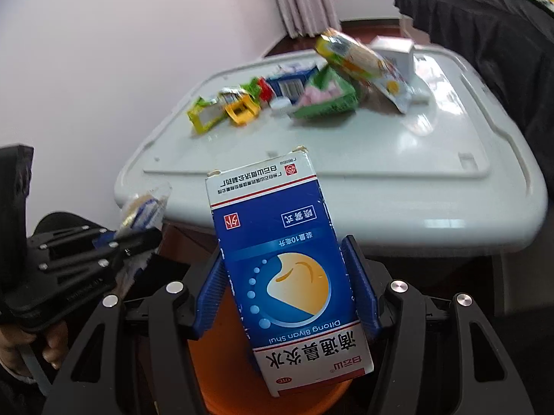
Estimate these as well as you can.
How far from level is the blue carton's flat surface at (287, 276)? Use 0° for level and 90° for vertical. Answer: 26 degrees.
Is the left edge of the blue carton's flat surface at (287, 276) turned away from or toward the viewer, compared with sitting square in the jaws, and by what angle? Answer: 1 degree away from the viewer.
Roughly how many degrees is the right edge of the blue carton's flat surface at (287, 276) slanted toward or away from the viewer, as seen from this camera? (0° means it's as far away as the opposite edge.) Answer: 1 degree toward the viewer.
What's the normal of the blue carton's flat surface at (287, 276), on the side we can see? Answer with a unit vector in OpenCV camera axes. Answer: x=-0.06, y=-0.24, z=-0.97
